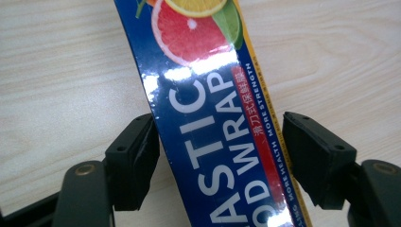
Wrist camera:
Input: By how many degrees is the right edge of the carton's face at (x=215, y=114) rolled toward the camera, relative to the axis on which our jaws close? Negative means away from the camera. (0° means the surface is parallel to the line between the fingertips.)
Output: -2
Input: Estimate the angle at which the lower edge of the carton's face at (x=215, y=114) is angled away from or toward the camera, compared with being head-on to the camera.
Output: 0°
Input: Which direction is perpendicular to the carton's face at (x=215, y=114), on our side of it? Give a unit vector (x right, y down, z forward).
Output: [0.03, -0.02, -1.00]
